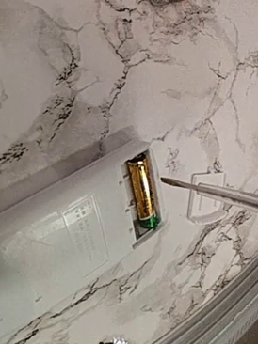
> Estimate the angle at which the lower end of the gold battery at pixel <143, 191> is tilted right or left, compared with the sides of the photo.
Right by 11 degrees
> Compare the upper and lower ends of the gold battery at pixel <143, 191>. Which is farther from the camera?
The lower end
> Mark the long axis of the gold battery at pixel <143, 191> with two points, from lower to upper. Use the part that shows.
<150, 229> and <136, 154>
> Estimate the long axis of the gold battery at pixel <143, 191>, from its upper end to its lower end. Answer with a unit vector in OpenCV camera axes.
x=0.20, y=0.91, z=0.37
